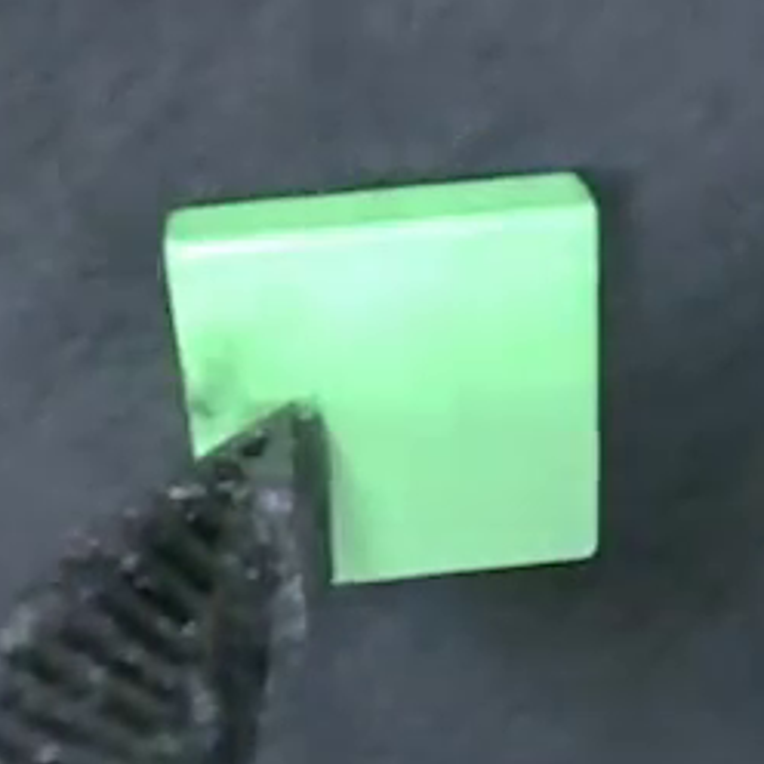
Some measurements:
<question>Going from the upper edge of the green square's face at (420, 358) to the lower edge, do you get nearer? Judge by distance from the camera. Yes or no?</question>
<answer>no</answer>
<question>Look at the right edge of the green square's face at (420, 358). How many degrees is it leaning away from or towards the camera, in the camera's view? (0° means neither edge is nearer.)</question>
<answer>away by 6°</answer>
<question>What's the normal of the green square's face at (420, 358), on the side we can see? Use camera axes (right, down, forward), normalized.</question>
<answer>x=0.08, y=0.44, z=-0.89</answer>
